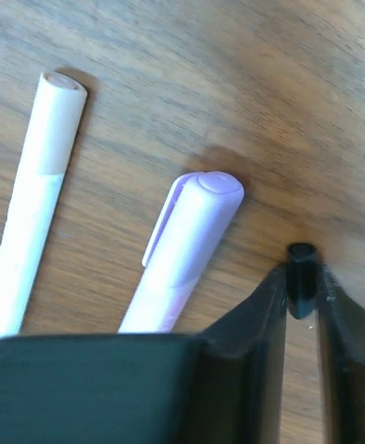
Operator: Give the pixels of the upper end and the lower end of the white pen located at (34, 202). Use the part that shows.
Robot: (64, 75) and (2, 336)
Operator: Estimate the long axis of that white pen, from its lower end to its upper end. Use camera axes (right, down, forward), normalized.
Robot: [0.35, -0.76, -0.54]
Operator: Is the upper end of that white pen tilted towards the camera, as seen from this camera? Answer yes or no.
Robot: yes
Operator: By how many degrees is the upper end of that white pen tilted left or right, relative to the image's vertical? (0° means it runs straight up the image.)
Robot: right by 14°
